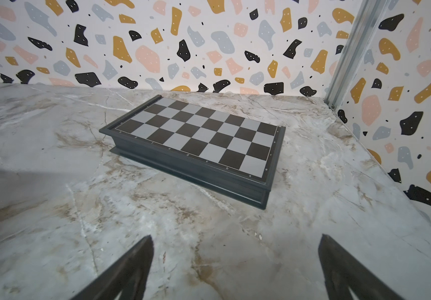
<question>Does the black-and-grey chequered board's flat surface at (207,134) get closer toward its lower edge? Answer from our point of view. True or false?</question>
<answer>true</answer>
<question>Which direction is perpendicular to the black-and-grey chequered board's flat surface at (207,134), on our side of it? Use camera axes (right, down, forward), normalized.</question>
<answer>(-0.03, -0.75, -0.66)</answer>
